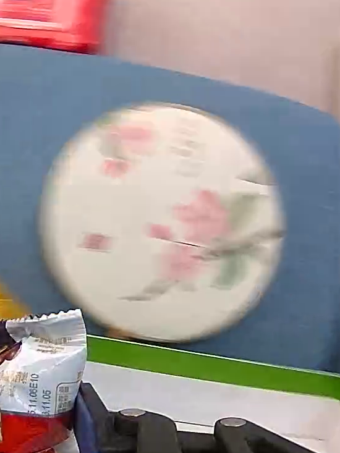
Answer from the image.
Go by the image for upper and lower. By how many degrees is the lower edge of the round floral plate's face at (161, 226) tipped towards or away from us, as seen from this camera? 1 deg away
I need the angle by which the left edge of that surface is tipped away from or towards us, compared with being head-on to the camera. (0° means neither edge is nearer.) 3 deg towards
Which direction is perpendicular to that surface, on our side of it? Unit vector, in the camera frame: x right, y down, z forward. (0.07, 0.02, -1.00)
